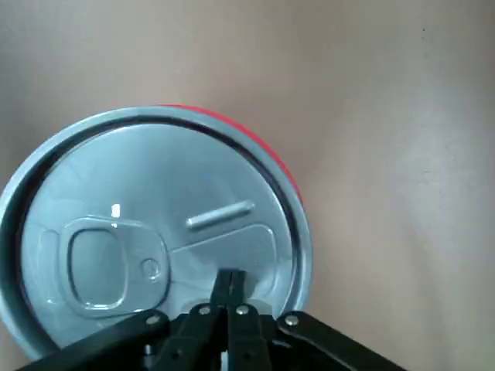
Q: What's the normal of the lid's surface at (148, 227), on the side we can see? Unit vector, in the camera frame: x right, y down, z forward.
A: [0.02, 0.05, -1.00]
